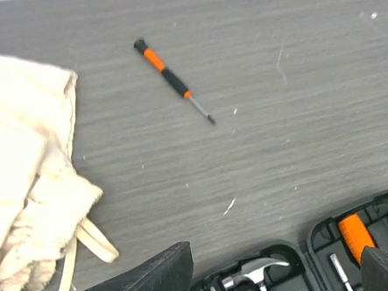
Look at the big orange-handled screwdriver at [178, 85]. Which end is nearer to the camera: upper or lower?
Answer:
Lower.
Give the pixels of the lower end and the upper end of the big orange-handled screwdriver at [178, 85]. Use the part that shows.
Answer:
[215, 123] and [136, 41]
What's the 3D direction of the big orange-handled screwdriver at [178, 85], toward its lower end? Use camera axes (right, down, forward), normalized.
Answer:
(0.66, 0.70, -0.28)
